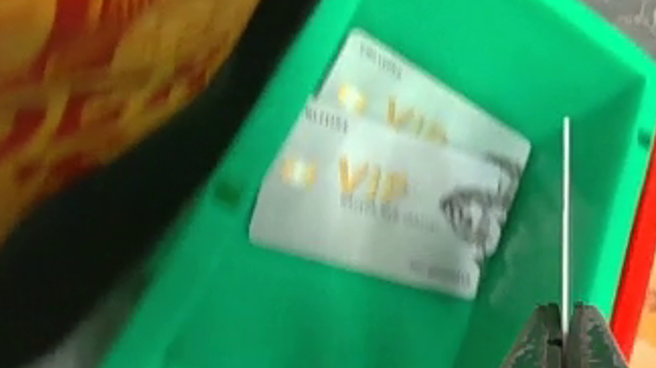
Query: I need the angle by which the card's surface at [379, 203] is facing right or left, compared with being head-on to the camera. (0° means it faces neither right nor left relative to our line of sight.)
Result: right by 20°
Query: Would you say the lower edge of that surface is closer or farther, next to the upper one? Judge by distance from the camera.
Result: closer
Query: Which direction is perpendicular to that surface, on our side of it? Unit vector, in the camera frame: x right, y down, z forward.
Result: x=0.28, y=-0.18, z=-0.94
